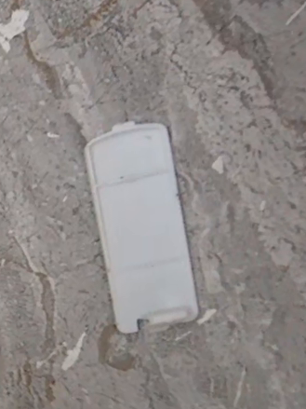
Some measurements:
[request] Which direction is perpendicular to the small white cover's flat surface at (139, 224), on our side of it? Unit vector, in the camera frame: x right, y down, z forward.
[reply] x=0.29, y=-0.16, z=-0.94
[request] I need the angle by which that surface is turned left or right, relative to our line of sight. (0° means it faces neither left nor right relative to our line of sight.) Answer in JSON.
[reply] {"direction": "right", "degrees": 16}
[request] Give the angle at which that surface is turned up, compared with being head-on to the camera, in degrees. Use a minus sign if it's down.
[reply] 8
